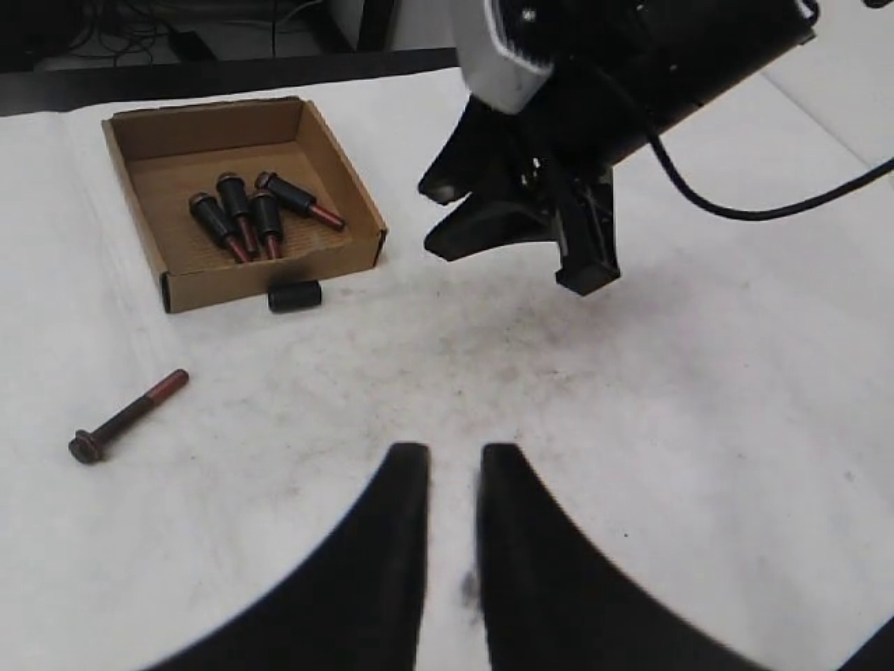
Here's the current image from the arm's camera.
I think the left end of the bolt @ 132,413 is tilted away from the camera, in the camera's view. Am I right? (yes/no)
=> no
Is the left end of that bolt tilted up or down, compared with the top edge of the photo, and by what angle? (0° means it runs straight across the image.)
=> 37° down
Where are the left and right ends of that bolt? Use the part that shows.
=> 74,457 and 186,372
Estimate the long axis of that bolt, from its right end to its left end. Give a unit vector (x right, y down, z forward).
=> (-0.53, 0.56, -0.64)
